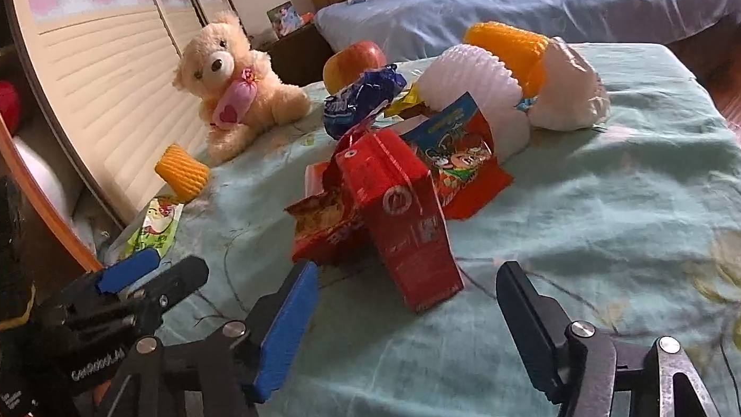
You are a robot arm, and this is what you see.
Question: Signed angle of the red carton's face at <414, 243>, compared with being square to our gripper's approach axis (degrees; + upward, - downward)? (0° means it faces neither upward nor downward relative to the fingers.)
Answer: -16

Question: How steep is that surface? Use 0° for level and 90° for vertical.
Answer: 89°

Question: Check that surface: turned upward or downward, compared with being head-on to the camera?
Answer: down

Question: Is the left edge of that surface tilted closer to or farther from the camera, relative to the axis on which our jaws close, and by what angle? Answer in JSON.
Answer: {"direction": "closer", "degrees": 16}

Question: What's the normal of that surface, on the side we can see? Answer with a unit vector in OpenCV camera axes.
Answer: (0.20, 0.57, -0.80)

